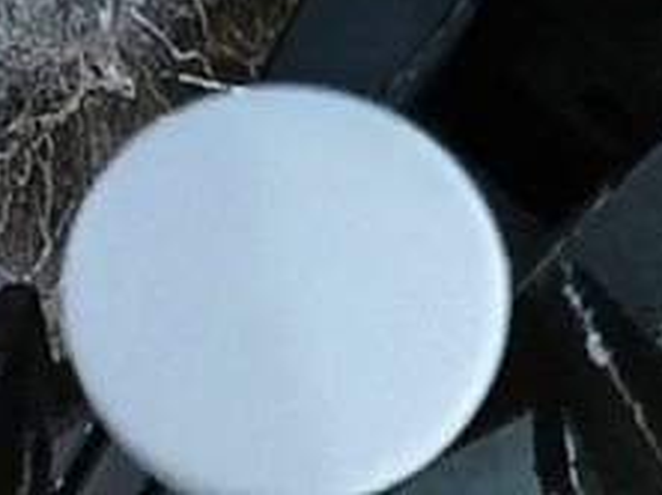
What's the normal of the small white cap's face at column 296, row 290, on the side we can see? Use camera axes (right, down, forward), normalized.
x=0.10, y=-0.06, z=-0.99
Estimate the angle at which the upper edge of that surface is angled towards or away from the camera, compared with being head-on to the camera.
Away by 1 degree
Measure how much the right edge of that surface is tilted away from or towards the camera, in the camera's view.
Away by 4 degrees
